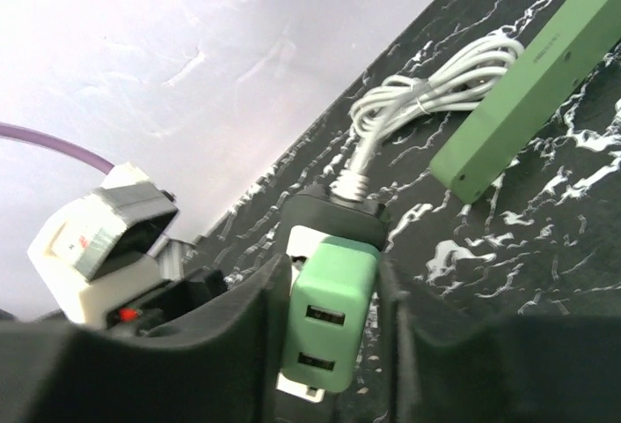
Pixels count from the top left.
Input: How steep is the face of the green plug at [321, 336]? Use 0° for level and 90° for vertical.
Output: 41°
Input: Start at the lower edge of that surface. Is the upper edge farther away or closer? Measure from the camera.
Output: Closer
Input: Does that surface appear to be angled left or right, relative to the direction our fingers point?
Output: Left
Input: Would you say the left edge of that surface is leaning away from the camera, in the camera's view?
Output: Yes
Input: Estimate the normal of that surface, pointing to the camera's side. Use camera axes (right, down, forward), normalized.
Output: x=-0.22, y=0.11, z=-0.97
